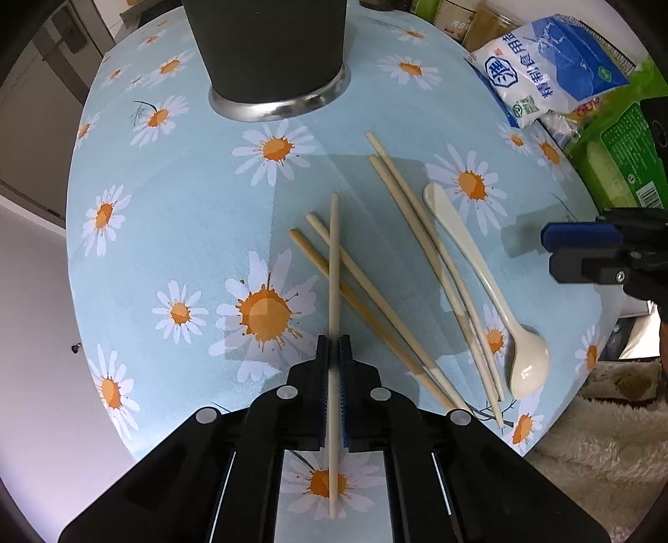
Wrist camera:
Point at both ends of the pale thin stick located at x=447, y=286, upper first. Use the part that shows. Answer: x=371, y=155 and x=501, y=427
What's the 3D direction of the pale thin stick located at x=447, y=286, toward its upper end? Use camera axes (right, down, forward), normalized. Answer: (-0.43, -0.89, 0.17)
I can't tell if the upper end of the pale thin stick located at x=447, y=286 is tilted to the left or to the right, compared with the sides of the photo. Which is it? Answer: left
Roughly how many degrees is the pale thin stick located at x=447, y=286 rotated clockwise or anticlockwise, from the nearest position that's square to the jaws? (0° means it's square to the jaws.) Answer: anticlockwise by 28°
